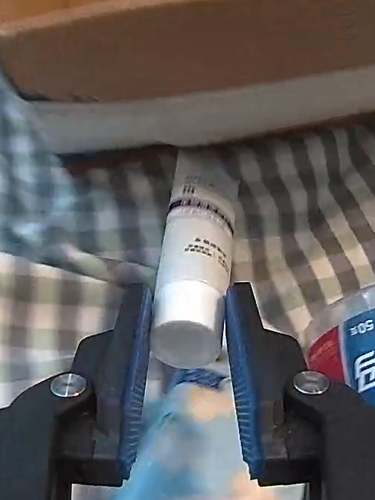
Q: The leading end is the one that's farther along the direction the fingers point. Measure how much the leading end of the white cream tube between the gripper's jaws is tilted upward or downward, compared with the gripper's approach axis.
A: 17 deg upward
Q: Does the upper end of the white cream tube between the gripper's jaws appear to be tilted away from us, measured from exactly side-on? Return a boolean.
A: True
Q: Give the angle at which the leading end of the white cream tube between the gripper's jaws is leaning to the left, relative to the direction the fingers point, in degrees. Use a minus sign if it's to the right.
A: -6
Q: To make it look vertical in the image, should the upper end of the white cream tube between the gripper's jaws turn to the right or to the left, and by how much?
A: Turn it 7 deg to the left
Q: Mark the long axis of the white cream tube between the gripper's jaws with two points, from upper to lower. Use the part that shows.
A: [207, 157] and [181, 368]
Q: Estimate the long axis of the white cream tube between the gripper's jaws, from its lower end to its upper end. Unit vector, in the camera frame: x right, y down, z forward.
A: x=0.09, y=-0.64, z=0.76
